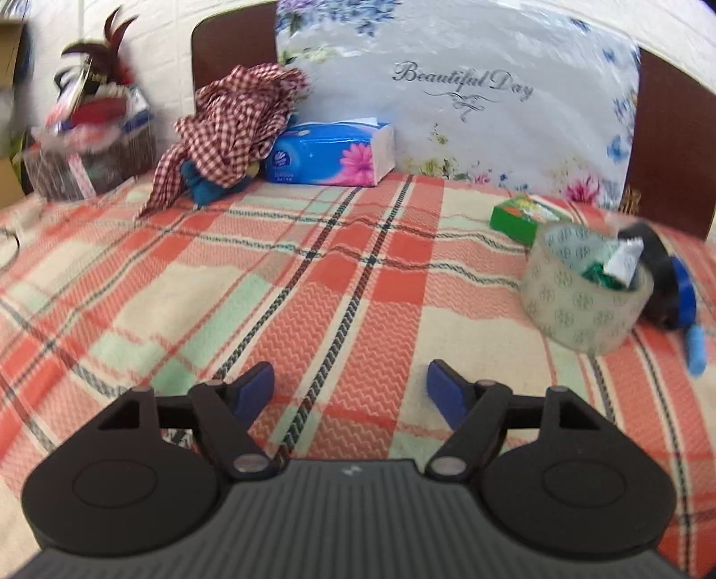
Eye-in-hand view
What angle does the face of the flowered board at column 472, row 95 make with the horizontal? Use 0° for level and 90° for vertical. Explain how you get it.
Normal (right, down, forward): (-0.26, 0.56, -0.79)
Up: (0.01, -0.78, -0.62)
Result: 87 degrees
